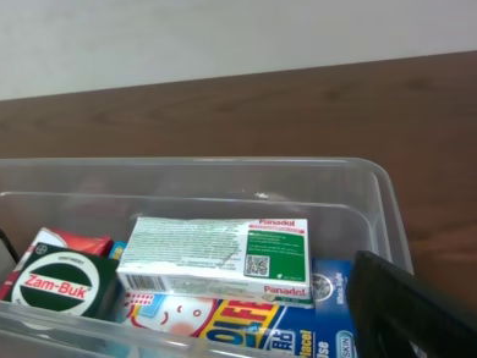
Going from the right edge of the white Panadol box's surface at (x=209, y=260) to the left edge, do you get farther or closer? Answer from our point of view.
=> Farther.
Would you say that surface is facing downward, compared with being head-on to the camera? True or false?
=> False.
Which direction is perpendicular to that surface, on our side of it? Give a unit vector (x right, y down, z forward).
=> x=-0.15, y=-0.71, z=-0.69
